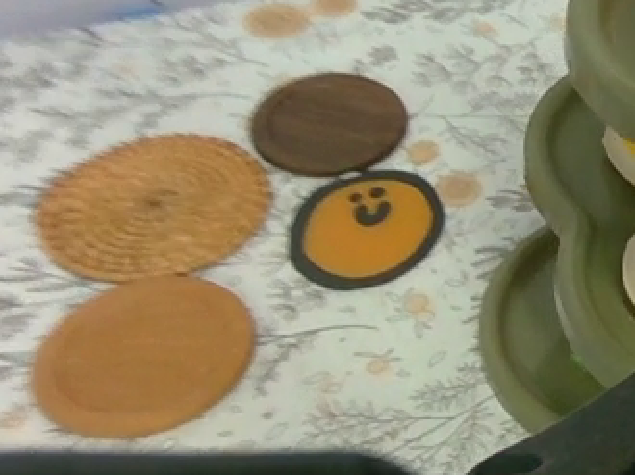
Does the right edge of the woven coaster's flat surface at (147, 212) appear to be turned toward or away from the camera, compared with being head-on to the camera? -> Toward.
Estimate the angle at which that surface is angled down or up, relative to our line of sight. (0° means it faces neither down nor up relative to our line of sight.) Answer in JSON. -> {"direction": "up", "degrees": 41}
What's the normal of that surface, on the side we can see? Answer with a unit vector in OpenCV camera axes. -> (-0.18, -0.61, -0.77)
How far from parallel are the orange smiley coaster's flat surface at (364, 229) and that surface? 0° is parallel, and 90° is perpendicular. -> 0°.
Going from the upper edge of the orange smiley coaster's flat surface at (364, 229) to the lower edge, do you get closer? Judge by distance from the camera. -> Yes.
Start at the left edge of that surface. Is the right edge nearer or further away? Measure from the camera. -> Nearer.
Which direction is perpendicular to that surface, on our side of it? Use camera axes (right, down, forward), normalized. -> (-0.18, -0.61, -0.77)
